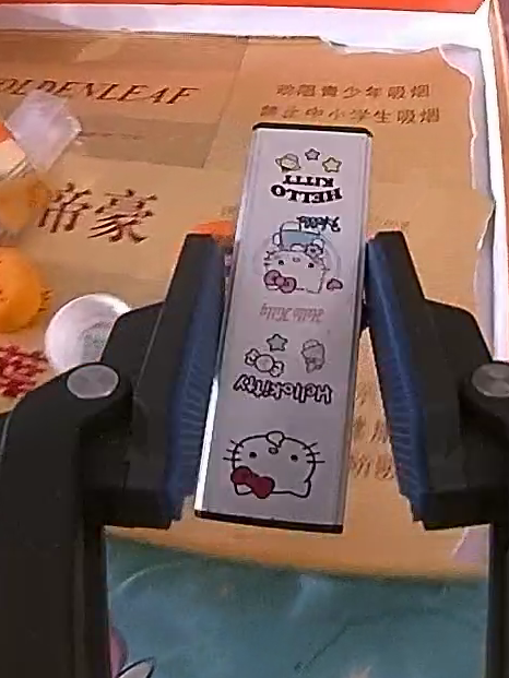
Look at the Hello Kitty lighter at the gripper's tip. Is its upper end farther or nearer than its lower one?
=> Farther
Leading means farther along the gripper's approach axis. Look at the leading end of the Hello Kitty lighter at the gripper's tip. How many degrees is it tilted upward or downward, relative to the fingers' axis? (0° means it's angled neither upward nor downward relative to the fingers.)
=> Up by 39 deg
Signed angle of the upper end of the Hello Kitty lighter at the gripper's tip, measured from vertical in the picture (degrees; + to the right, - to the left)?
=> 7
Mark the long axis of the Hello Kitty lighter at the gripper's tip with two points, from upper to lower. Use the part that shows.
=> column 315, row 125 and column 264, row 525
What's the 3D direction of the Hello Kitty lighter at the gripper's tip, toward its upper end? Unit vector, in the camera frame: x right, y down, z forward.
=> (0.14, -0.96, 0.23)
